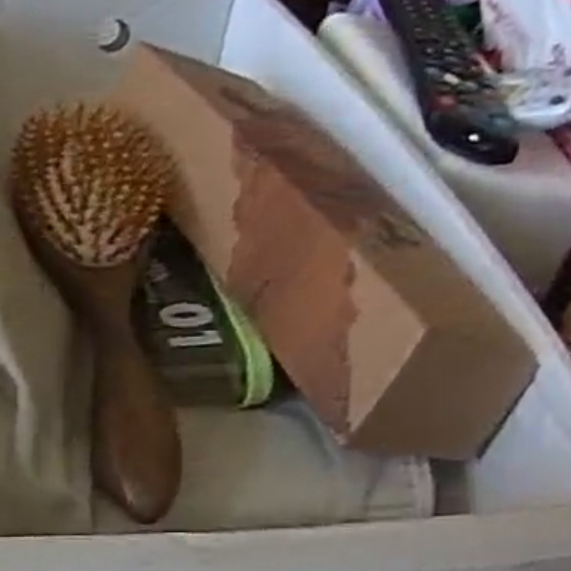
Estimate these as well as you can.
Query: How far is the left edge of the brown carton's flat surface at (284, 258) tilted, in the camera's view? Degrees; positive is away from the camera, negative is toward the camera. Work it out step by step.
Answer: Normal (right, down, forward): x=-0.68, y=-0.20, z=-0.70
Result: 45
